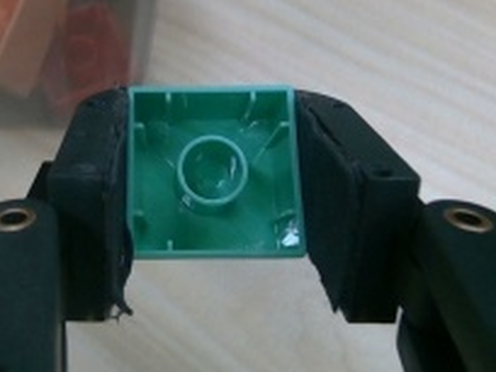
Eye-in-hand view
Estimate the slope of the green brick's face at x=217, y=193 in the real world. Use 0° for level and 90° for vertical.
6 degrees

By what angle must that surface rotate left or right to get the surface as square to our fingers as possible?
Turn it 3 degrees right

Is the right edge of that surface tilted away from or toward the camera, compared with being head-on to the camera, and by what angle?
3 degrees away

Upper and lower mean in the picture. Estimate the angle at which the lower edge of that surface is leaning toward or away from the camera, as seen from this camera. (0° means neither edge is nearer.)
15 degrees toward

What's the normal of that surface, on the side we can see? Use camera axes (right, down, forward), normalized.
[0.11, -0.27, -0.96]

